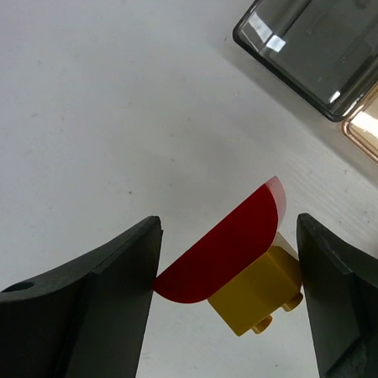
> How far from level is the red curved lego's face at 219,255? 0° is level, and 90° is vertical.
3°
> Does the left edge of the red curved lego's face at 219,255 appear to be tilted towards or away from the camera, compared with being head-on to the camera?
away
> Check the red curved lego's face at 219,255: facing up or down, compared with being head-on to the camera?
down
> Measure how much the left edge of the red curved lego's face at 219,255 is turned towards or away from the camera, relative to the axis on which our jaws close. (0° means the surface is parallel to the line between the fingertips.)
away by 8°
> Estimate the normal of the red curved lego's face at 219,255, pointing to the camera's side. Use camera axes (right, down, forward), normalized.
(-0.30, 0.13, -0.95)
